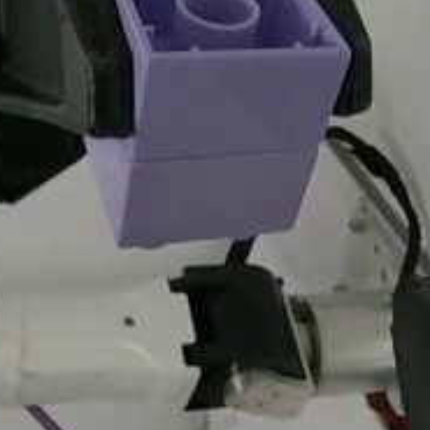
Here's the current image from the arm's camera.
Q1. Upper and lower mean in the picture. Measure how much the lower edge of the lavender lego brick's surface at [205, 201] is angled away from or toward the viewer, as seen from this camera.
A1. away by 49 deg

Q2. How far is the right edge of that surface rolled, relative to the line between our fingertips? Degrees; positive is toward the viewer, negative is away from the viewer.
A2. -12

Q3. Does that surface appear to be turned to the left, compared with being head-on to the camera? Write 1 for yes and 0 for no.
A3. 0

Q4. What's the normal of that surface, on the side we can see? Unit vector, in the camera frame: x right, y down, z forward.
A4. [0.23, 0.74, -0.63]

